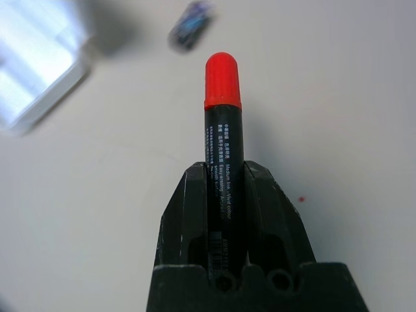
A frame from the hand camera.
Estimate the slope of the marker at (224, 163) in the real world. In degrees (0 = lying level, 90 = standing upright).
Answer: 5°.
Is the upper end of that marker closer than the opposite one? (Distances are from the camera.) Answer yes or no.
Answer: No.
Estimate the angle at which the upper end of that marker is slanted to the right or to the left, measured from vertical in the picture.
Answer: To the left by 1°.
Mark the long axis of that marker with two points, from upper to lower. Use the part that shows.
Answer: (221, 52) and (226, 277)
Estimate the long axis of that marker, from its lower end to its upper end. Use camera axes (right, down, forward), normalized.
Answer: [-0.01, -0.97, 0.26]
